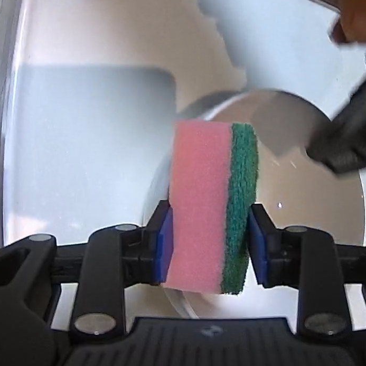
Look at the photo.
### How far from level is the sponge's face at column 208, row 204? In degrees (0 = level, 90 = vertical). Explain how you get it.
Normal (right, down, forward): x=-0.20, y=0.01, z=-0.98
Up: x=0.48, y=-0.04, z=-0.88
Result: 40 degrees

